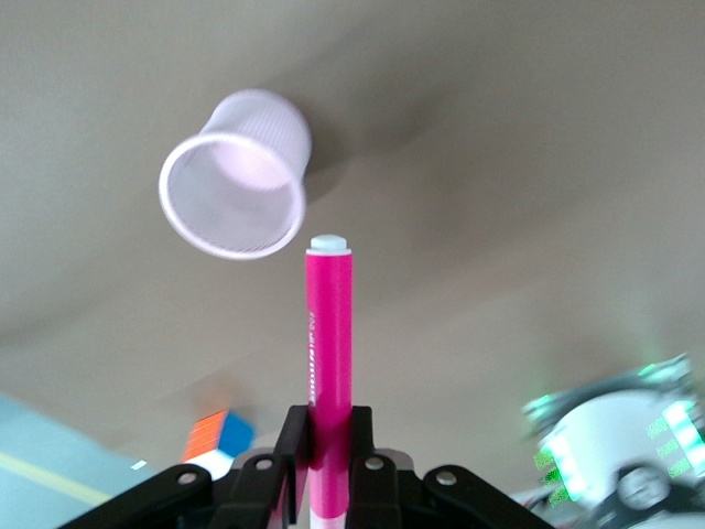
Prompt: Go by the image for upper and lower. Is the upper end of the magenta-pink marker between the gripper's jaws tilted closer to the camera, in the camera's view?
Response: yes

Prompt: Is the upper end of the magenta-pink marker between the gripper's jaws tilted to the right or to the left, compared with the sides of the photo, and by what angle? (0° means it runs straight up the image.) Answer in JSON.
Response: {"direction": "none", "degrees": 0}

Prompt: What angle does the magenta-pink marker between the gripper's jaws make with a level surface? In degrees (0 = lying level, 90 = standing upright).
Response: 27°

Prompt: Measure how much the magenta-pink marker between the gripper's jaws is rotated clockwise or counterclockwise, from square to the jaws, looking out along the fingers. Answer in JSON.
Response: {"direction": "CW", "degrees": 2}

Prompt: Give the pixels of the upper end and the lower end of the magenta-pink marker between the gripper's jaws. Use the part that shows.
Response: [330, 235] and [329, 528]

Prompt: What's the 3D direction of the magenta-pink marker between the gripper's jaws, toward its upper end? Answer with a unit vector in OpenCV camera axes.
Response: [0.02, -0.98, -0.20]

